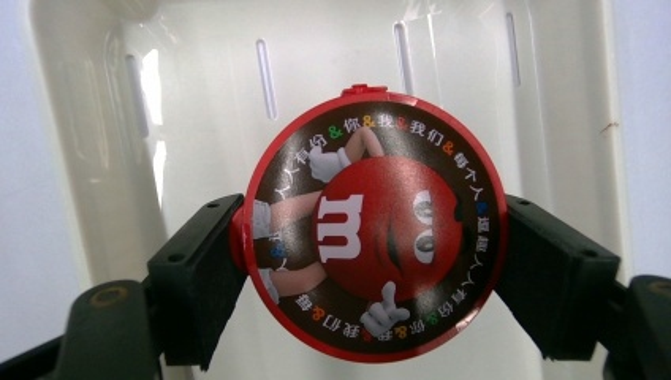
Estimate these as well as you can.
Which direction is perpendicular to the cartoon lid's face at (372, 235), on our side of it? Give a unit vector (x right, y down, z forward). (0.02, 0.06, -1.00)
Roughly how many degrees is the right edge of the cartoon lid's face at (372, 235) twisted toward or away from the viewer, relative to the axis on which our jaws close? away by 1°
